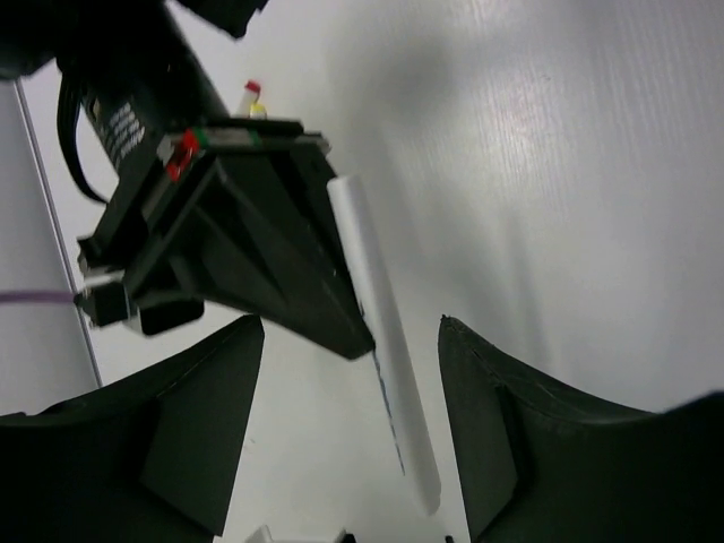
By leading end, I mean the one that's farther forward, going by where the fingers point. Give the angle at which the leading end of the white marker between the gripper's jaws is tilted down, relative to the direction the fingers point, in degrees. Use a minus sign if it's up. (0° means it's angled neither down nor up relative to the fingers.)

-43

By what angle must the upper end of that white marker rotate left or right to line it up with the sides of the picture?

Turn it 15 degrees right.

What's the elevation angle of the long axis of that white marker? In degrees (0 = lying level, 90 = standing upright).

0 degrees.

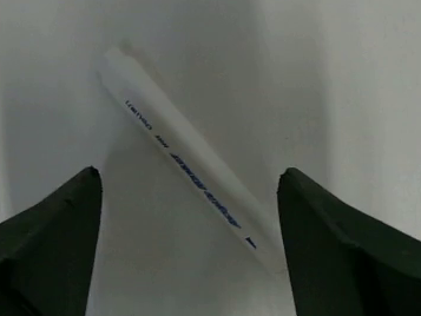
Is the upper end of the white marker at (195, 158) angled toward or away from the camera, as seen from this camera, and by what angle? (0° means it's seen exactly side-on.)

5 degrees toward the camera.

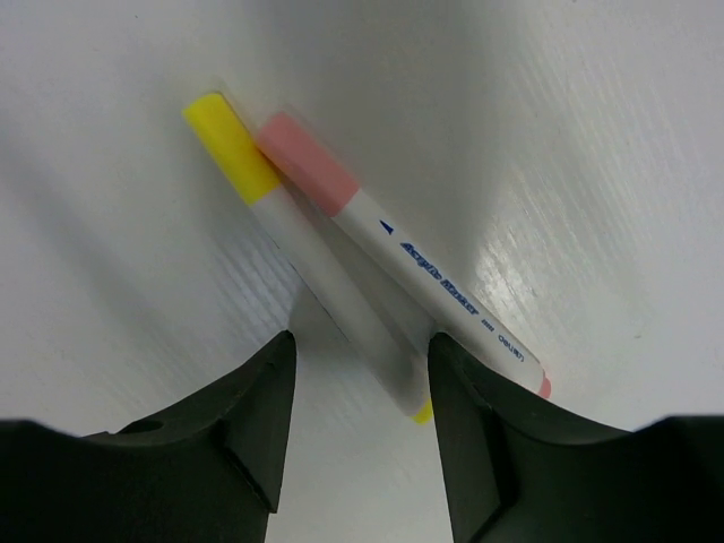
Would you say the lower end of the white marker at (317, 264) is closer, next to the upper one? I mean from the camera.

No.

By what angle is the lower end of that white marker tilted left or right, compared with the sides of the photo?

37 degrees right.

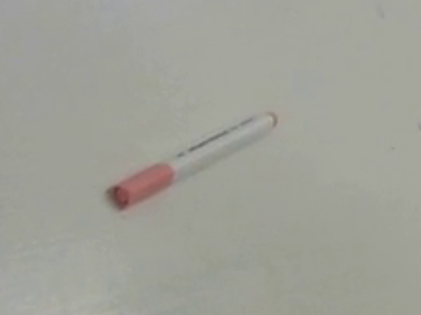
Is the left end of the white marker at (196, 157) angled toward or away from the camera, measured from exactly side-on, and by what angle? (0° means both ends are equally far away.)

47 degrees toward the camera.

